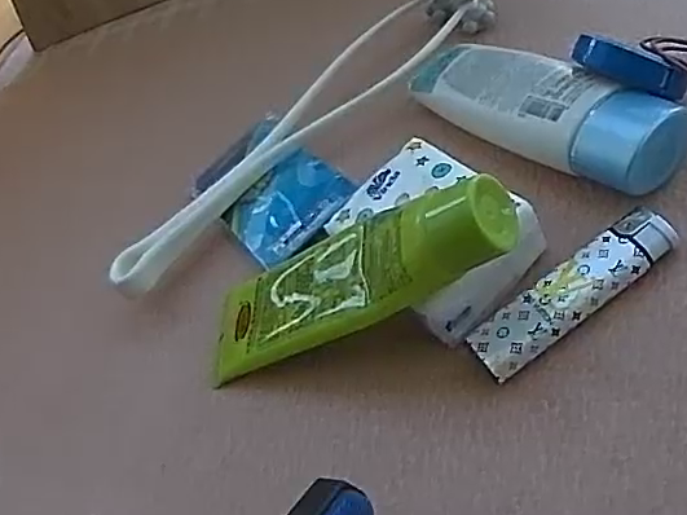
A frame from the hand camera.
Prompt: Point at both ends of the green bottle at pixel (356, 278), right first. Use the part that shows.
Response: (514, 204) and (202, 357)

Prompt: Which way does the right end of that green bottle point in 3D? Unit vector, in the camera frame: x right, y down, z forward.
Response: (0.65, -0.33, -0.69)

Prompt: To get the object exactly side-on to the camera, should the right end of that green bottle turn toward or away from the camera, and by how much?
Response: turn it 46 degrees away from the camera

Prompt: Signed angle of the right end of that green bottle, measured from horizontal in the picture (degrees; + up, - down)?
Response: 26

